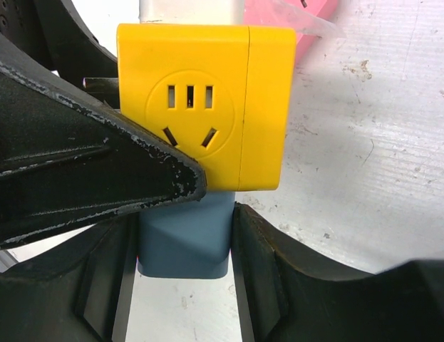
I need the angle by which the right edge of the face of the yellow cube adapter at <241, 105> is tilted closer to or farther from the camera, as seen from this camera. farther by 11°
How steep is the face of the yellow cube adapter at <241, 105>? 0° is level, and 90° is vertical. 43°
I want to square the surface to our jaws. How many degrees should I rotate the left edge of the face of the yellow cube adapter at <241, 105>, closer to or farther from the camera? turn it farther from the camera by 2°
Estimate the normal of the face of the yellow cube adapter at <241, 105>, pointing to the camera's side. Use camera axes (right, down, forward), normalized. x=0.13, y=0.30, z=-0.95
